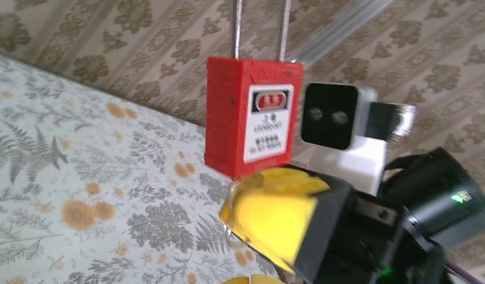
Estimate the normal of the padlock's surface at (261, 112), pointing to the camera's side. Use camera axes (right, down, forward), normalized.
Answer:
x=0.66, y=0.29, z=-0.70
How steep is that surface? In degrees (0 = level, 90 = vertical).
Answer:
55 deg
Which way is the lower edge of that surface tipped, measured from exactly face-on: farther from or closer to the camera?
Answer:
Farther
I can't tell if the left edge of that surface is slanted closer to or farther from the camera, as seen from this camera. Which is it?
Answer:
Closer
